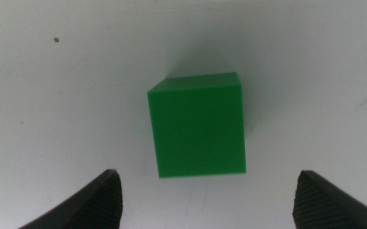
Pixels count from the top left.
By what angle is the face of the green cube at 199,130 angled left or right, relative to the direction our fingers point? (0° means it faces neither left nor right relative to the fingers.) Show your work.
Normal (right, down, forward): [-0.10, 0.30, -0.95]
Fingers: [0.03, -0.35, 0.94]
Result: 4° left.
